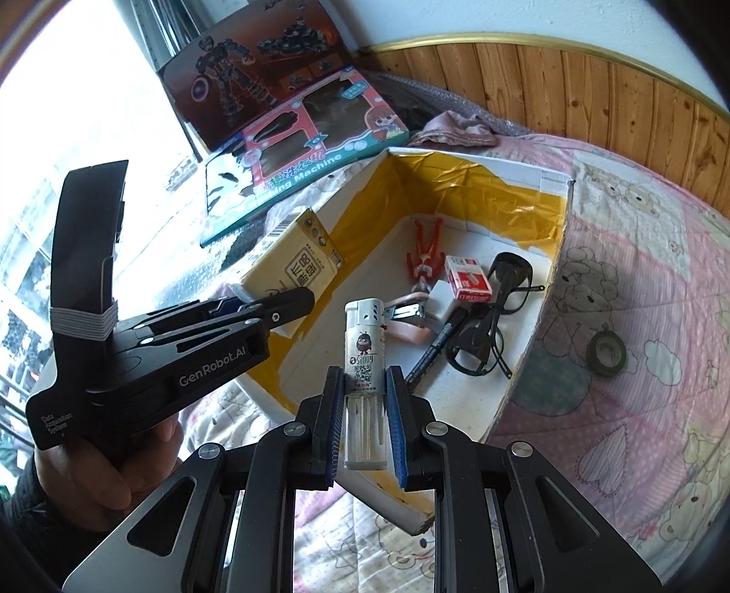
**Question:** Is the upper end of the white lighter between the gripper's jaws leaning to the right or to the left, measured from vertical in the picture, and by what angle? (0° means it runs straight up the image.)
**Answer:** 0 degrees

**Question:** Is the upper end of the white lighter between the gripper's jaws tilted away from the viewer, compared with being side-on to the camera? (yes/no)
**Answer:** yes

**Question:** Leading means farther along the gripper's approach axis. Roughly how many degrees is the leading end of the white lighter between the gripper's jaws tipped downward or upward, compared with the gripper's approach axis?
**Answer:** 44 degrees up

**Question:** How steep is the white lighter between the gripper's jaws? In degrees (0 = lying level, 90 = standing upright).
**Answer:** 3 degrees

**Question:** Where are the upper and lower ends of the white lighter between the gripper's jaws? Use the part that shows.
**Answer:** (365, 298) and (364, 470)

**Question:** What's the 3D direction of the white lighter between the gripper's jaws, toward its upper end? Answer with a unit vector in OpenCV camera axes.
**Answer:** x=0.00, y=-0.84, z=0.54

